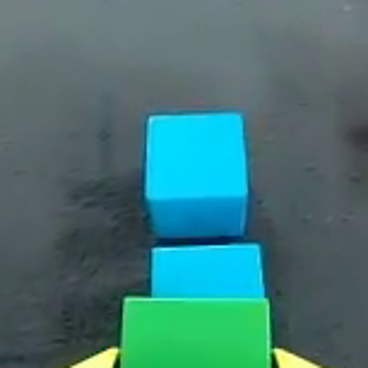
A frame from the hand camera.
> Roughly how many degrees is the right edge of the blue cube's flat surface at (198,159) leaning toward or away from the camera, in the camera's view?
Toward by 1 deg.
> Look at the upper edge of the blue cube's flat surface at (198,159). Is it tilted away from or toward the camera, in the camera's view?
Away.
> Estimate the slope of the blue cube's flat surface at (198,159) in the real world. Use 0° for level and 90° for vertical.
1 deg.
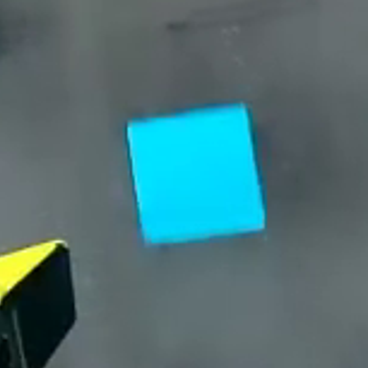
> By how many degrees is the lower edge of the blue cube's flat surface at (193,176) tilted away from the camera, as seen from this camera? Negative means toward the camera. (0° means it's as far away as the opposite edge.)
1
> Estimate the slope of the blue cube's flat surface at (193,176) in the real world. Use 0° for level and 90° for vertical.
2 deg.
